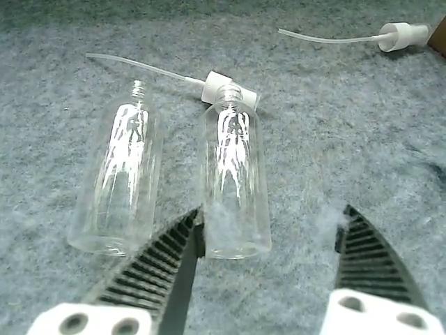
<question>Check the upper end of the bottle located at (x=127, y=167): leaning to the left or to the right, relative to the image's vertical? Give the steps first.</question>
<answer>Ends: upper (x=140, y=81); lower (x=113, y=255)
Result: To the right</answer>
